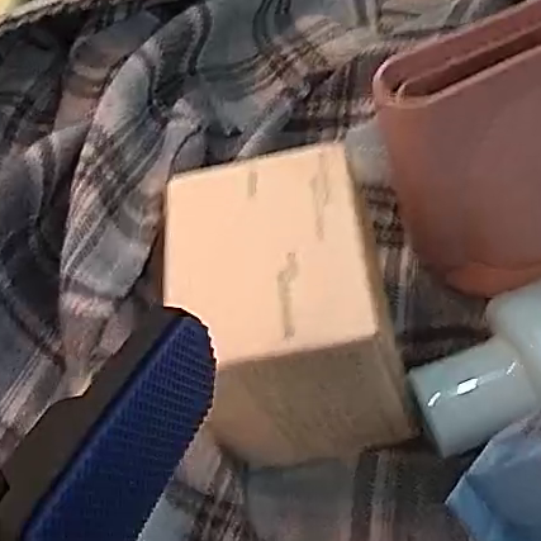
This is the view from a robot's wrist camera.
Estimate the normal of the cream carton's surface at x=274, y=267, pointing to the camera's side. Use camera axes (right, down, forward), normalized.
[-0.25, -0.56, -0.79]
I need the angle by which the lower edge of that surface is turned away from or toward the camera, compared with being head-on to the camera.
toward by 35 degrees
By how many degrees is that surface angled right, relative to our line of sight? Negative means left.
-17
